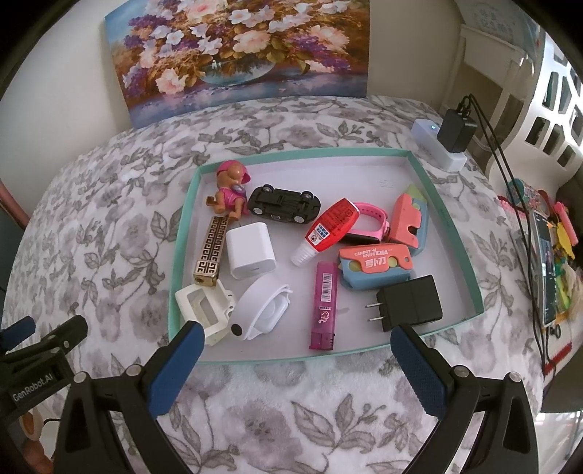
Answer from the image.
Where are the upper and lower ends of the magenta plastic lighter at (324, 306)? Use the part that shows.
(325, 261) and (322, 350)
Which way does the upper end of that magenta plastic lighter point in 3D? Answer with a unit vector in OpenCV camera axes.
(0.07, -0.87, 0.49)
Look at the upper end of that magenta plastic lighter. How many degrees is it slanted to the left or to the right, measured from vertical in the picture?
2 degrees right
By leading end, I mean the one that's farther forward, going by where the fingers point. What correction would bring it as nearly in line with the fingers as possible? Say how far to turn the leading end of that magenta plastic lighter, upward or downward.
turn it 50 degrees down
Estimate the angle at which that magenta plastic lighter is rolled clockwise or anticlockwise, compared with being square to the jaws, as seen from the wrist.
5 degrees clockwise
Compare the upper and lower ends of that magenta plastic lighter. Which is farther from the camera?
upper
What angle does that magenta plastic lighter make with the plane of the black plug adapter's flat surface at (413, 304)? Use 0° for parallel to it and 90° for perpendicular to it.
1 degree
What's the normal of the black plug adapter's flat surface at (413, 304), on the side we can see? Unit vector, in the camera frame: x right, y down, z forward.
(-0.18, -0.48, -0.86)
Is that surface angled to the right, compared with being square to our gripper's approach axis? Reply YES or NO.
NO
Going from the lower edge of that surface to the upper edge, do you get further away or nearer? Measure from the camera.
further away
